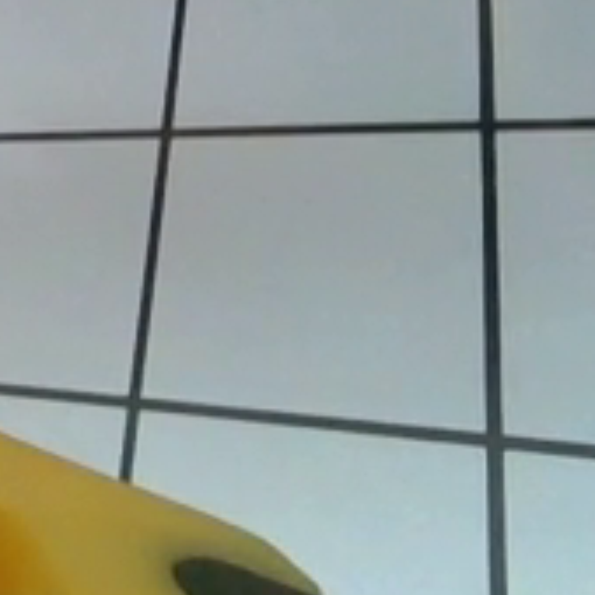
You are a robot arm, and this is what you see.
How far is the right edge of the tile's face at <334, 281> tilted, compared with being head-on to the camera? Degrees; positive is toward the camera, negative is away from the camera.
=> 15
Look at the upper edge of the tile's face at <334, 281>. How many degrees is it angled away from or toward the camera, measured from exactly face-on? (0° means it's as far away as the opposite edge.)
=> 25 degrees away
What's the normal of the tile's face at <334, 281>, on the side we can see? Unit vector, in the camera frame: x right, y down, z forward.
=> (-0.25, -0.41, -0.88)
